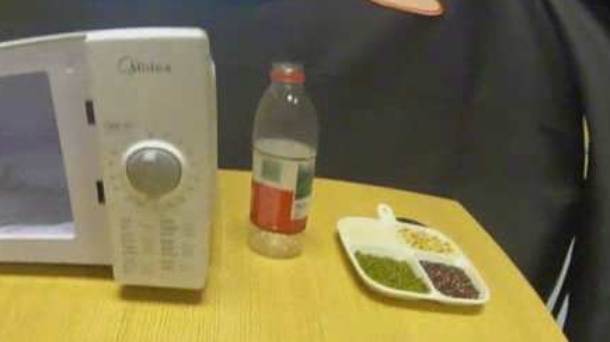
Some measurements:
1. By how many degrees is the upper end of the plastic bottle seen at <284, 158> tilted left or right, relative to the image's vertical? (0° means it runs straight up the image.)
3° right
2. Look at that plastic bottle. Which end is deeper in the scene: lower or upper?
lower
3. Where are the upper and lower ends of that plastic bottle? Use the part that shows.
<285, 61> and <274, 256>
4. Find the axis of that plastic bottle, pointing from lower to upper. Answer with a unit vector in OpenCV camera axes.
x=0.12, y=-0.98, z=-0.17
